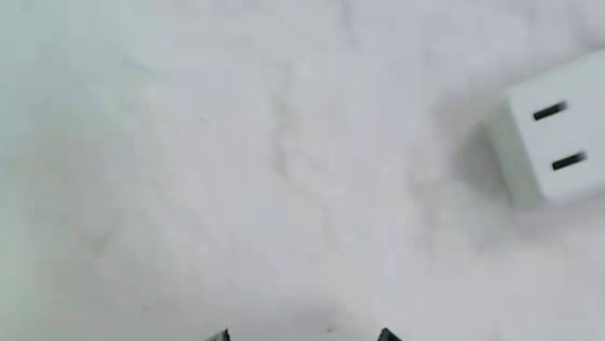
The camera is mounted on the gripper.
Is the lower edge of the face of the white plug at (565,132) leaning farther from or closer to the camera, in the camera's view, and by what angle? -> 13 degrees closer to the camera.
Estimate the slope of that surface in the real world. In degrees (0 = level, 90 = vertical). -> 5 degrees.
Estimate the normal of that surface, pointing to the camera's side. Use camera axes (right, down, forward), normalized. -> [-0.27, -0.18, -0.95]
